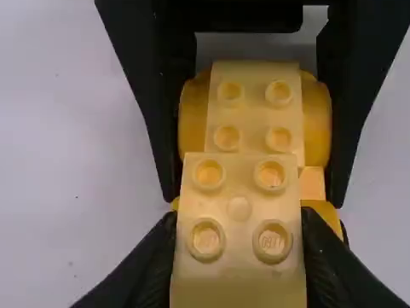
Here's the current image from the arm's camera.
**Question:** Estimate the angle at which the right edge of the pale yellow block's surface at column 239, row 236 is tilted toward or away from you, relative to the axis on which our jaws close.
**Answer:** 0 degrees

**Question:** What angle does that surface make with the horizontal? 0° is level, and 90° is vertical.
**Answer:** 2 degrees

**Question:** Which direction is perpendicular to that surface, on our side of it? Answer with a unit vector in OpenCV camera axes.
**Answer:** x=-0.10, y=-0.32, z=-0.94

